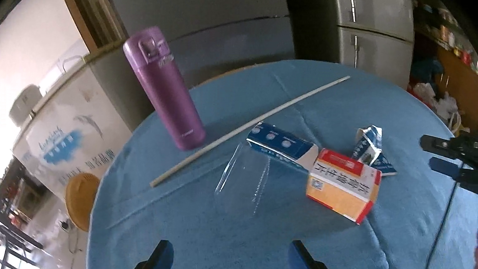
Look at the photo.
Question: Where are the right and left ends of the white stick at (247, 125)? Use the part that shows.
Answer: (349, 76) and (150, 185)

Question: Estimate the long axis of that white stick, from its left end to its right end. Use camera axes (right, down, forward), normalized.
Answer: [0.81, -0.47, 0.34]

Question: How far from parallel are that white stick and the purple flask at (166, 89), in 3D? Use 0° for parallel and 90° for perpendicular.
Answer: 89 deg

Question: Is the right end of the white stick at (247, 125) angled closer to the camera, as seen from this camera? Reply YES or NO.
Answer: NO

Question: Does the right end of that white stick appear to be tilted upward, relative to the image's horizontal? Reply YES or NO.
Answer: YES

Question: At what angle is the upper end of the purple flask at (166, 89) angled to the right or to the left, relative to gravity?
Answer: 0 deg

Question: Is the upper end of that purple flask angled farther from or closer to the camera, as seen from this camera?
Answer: closer

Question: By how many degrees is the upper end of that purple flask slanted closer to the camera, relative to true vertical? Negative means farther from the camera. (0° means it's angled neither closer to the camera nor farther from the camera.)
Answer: 0

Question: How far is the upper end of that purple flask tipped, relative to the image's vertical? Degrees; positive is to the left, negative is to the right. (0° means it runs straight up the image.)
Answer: 26

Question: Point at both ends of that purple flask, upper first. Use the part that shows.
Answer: (139, 31) and (195, 147)

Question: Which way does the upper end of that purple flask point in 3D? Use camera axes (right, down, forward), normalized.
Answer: [-0.20, -0.76, -0.62]

